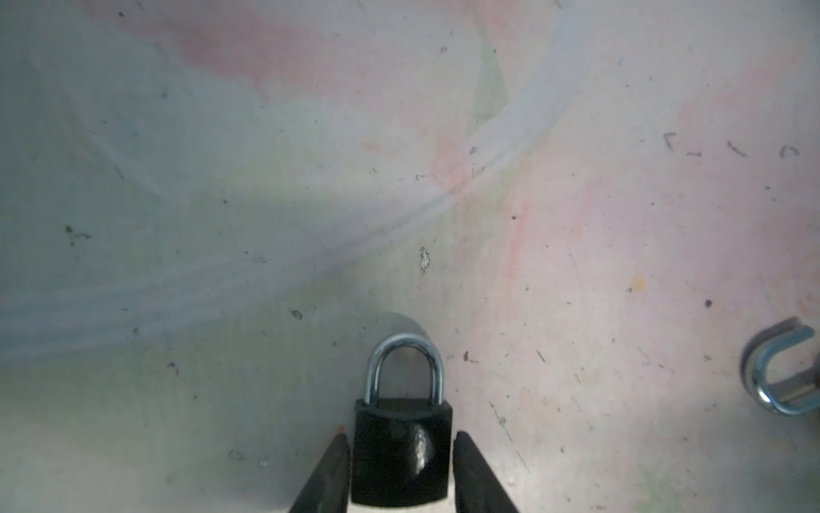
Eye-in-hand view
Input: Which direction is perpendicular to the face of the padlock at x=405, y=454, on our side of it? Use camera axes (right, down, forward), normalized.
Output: x=0.19, y=-0.10, z=-0.98
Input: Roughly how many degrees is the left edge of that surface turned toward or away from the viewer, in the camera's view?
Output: 11° toward.
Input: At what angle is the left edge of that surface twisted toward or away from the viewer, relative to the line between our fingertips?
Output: 8° toward.
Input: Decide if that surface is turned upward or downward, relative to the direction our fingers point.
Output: Up.
